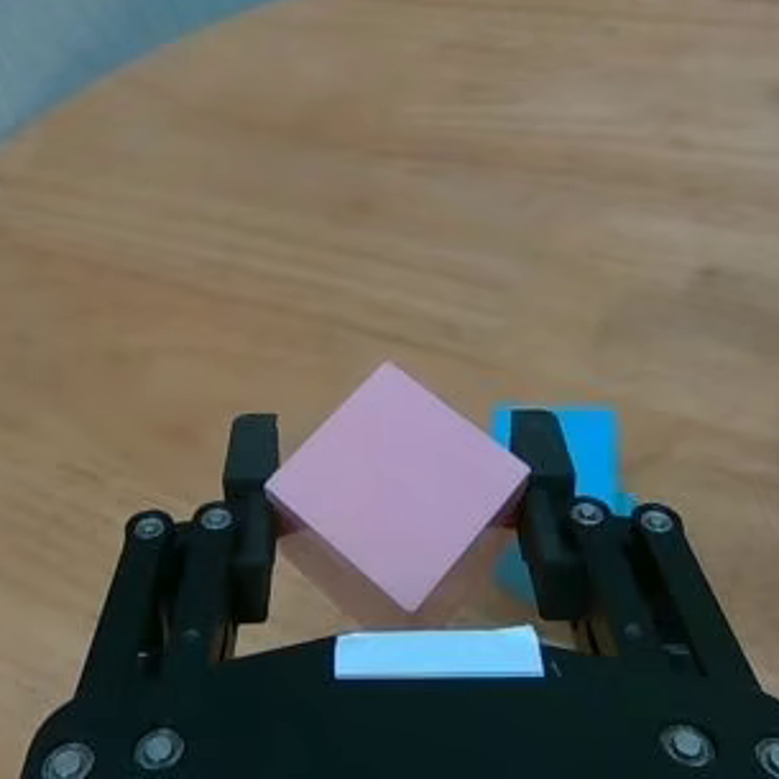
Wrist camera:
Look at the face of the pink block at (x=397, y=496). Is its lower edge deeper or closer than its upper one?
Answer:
Closer.
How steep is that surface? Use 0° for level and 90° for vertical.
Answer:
15 deg.
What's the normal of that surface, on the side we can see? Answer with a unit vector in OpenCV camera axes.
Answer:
x=0.03, y=-0.45, z=-0.89
